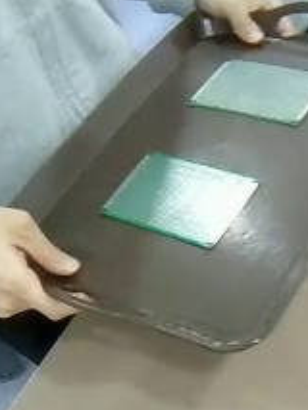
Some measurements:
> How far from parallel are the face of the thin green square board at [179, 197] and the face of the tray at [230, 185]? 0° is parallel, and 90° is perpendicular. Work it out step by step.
Normal (right, down, forward): (-0.28, -0.68, -0.68)
Other normal: (-0.29, -0.68, -0.68)
Result: 0°
